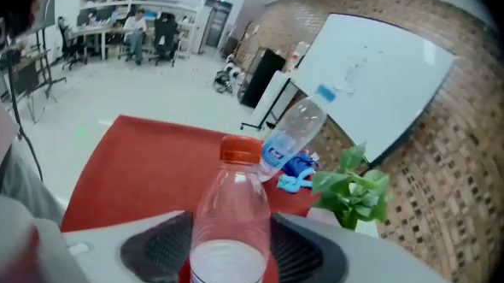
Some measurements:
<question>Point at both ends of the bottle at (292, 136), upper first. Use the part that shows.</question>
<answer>(328, 89) and (256, 177)</answer>
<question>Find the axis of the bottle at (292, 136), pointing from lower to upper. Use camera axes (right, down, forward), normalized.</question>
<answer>(0.47, -0.72, -0.51)</answer>
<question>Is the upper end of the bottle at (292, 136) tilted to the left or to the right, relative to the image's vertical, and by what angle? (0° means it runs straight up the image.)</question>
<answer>Right by 39°</answer>
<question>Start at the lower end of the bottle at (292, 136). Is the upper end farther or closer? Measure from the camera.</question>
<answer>Closer</answer>
